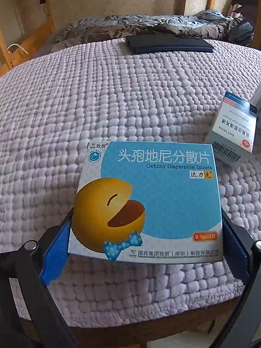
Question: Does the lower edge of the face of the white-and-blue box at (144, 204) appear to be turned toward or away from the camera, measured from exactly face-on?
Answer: Toward

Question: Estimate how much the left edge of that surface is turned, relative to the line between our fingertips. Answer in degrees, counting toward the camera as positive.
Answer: -2

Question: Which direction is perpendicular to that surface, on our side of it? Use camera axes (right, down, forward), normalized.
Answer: (-0.09, -0.43, -0.90)

